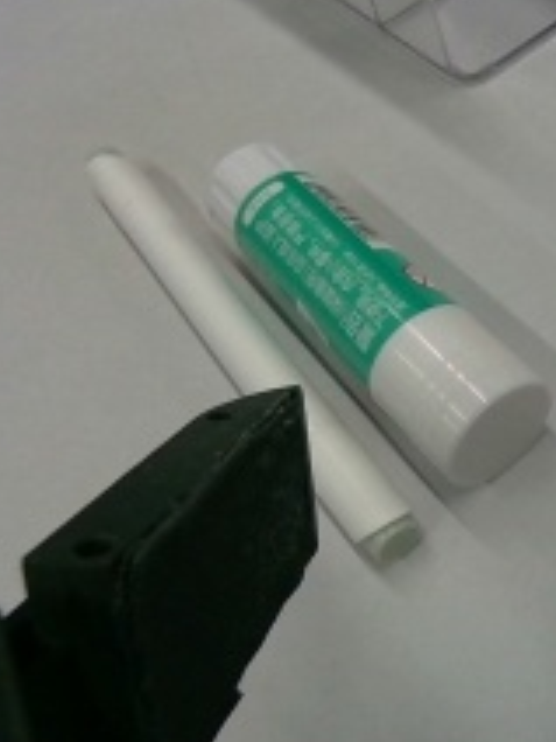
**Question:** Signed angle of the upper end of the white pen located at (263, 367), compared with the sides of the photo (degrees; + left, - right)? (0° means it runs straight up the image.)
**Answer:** 38

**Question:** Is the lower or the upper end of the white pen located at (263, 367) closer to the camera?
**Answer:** lower

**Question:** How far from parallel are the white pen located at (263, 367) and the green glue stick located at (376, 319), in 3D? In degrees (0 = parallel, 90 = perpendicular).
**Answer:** 3 degrees

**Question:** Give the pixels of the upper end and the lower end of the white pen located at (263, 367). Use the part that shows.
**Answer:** (97, 154) and (409, 552)

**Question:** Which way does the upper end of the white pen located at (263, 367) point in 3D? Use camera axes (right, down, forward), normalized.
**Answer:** [-0.45, -0.60, 0.66]

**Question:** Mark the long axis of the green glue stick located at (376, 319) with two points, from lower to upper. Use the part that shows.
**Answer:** (515, 460) and (221, 162)

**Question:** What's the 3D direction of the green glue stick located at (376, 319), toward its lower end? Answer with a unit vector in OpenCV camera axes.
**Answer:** [0.49, 0.61, -0.63]

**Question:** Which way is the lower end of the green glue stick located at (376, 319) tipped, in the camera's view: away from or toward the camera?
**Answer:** toward

